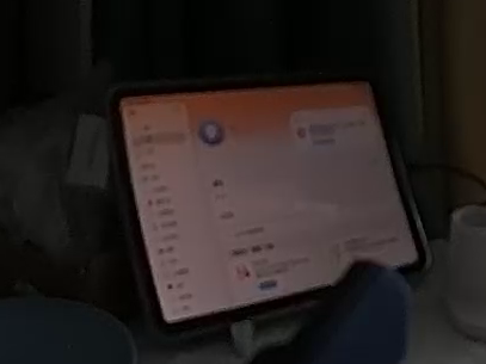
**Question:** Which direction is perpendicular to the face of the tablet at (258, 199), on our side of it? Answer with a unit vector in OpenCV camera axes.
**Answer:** x=0.31, y=-0.23, z=-0.92

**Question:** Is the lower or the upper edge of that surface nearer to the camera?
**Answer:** lower

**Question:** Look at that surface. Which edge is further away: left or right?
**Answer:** right

